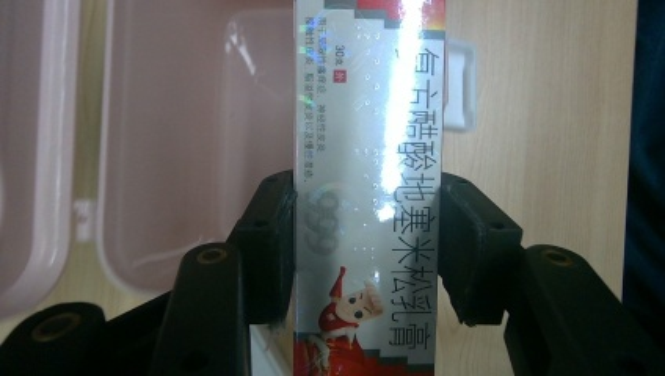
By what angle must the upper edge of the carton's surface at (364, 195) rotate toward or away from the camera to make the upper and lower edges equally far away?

turn it 3 degrees away from the camera

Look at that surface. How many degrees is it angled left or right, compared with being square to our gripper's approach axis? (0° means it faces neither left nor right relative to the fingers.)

1 degree left

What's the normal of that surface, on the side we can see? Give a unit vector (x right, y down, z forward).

x=-0.01, y=0.02, z=-1.00

